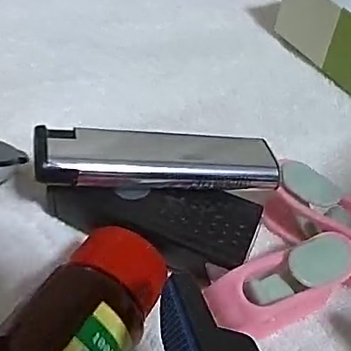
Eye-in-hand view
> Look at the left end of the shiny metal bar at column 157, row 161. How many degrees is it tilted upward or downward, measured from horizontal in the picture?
2° upward
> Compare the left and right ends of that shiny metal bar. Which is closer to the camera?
the left end
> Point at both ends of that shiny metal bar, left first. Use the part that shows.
column 32, row 156 and column 281, row 166
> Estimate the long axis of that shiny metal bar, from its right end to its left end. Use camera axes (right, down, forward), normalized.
[-0.95, -0.04, -0.30]
